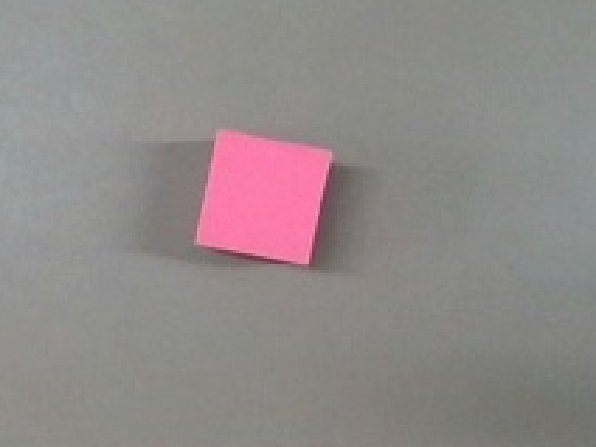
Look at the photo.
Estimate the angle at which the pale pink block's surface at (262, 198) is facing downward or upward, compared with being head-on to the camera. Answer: Up by 3°.
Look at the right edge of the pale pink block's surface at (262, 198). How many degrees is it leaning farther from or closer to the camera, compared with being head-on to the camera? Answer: Farther by 3°.
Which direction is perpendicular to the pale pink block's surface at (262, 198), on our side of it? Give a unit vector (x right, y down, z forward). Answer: [0.09, -0.02, -1.00]
